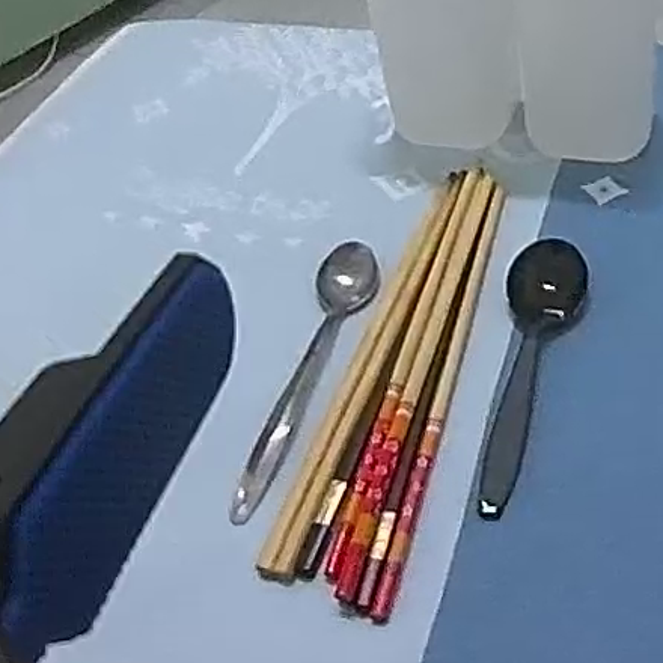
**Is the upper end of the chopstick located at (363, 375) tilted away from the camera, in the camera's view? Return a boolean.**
True

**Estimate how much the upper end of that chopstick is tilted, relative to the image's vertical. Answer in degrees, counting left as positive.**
-24

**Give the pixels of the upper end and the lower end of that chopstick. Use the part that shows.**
(459, 169) and (272, 580)

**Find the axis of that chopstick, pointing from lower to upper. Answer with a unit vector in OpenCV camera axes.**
[0.38, -0.72, 0.58]

